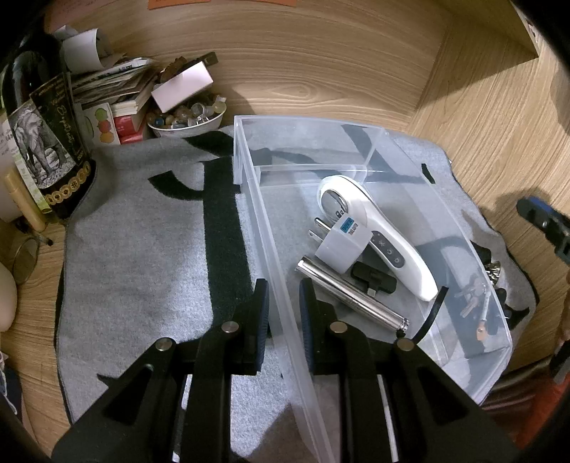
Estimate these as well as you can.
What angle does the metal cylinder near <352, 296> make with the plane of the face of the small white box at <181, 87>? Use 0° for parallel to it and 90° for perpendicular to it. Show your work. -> Ends: right <406, 330>; left <299, 260>
Axis, left to right (right, down, forward): x=0.81, y=0.54, z=-0.23
Other normal: x=0.36, y=0.60, z=-0.72
Result: 51 deg
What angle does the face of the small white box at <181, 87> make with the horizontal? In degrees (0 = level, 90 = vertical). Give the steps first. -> Normal (right, down, forward): x=0.36, y=0.60, z=-0.72
Up: x=0.16, y=-0.56, z=-0.81
Result: 72 deg
